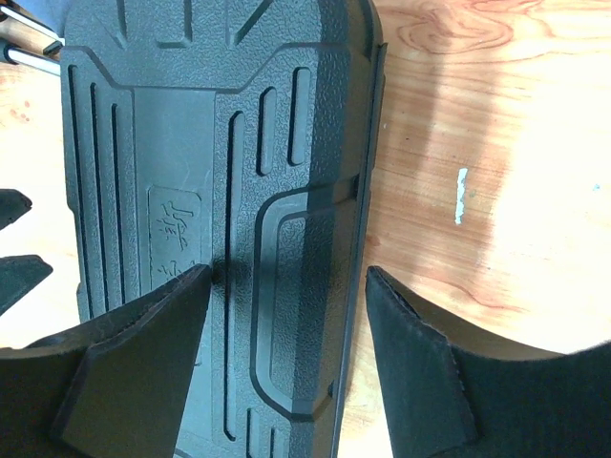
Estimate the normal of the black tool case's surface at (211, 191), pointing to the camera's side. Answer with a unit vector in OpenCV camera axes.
x=-0.40, y=0.22, z=-0.89

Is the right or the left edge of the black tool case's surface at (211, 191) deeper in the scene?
the left edge

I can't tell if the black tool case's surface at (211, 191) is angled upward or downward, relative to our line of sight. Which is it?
downward

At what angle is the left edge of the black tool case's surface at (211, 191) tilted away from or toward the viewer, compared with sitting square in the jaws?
away from the viewer by 24 deg

